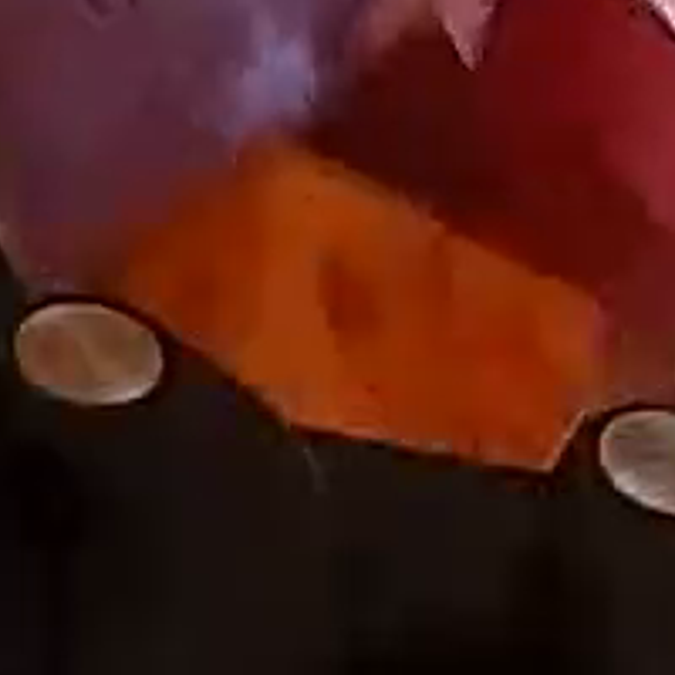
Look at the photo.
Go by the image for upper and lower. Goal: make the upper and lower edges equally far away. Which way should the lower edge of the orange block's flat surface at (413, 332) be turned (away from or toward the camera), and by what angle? Turn it away from the camera by 20°
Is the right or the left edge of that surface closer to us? Left
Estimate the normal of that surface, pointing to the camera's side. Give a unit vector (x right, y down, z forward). x=0.50, y=-0.28, z=-0.82
